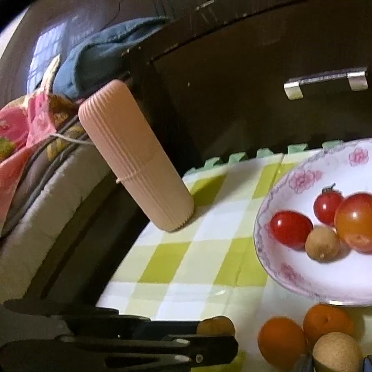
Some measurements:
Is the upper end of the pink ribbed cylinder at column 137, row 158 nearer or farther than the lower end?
Nearer
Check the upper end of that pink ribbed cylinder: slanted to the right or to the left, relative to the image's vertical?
Left
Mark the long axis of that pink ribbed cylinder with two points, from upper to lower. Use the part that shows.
column 100, row 88 and column 180, row 227
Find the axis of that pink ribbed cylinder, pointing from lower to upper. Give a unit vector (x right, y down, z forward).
x=-0.46, y=-0.78, z=-0.42
